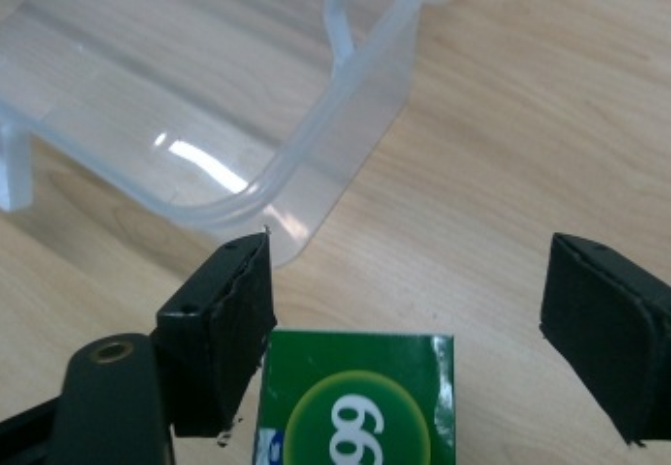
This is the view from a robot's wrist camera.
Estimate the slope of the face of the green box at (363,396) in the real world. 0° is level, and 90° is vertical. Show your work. Normal (right, down, forward): (-0.11, -0.28, -0.95)
Up: (-0.10, -0.33, -0.94)
Result: 3 deg
